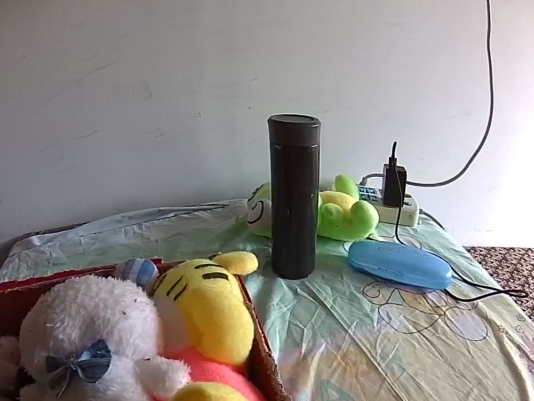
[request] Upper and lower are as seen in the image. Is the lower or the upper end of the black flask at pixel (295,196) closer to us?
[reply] Upper.
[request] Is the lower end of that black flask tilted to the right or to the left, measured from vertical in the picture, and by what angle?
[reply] 1 degree left.
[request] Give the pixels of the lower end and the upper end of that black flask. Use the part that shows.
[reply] (292,279) and (294,114)
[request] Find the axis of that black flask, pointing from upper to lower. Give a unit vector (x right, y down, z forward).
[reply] [0.00, 0.93, 0.37]
